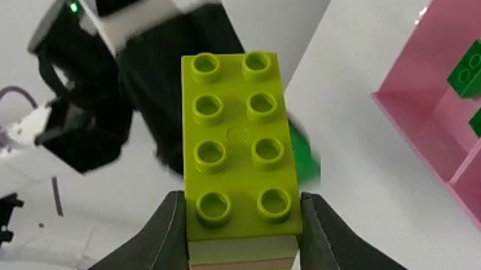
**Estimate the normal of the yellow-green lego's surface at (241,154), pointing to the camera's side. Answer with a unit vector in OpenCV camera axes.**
[-0.02, -0.58, -0.81]

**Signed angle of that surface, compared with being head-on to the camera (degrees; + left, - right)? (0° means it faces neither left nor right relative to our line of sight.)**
1

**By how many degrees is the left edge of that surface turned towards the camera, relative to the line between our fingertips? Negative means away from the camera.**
0

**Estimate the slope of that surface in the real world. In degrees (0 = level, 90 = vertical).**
63 degrees

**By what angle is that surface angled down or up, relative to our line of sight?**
33 degrees up

